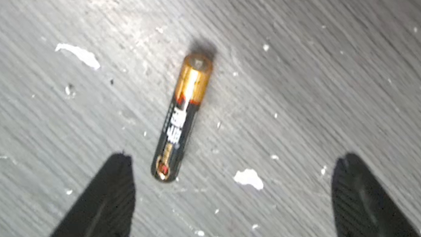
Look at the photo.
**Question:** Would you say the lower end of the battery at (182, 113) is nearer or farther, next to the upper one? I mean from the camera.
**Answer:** Farther.

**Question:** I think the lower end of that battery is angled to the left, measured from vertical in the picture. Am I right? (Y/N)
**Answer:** Y

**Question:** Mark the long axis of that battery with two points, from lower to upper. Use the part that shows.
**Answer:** (161, 181) and (201, 53)

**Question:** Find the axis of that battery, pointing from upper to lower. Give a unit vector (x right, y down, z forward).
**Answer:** x=-0.29, y=0.79, z=0.54

